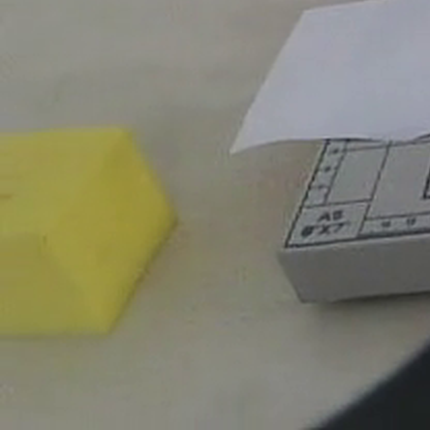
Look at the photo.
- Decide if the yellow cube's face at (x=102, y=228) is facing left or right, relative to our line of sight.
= right
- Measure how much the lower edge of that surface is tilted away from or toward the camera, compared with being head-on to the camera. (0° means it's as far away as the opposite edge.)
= away by 2 degrees
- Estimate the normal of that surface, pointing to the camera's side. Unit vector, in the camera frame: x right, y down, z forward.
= [0.83, 0.01, -0.55]
